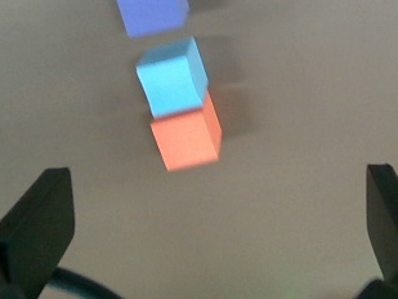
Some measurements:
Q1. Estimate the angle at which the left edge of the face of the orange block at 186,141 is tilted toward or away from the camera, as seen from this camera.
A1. Away by 8 deg.

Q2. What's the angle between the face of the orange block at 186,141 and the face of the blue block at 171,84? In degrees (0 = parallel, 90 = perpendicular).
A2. 3 deg.

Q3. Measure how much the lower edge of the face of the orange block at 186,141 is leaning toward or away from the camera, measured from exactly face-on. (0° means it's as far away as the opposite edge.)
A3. Away by 30 deg.

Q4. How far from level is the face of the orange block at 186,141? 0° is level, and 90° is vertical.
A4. 3 deg.

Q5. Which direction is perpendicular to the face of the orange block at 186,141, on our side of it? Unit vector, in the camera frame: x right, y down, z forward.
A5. (-0.10, 0.52, -0.85)

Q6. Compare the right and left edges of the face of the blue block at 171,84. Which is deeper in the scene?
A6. Left.

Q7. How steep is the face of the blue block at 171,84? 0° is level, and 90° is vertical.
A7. 2 deg.

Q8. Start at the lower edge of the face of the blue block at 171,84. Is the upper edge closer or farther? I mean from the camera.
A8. Closer.

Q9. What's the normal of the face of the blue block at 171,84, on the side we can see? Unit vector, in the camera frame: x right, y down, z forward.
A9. (-0.09, 0.56, -0.82)

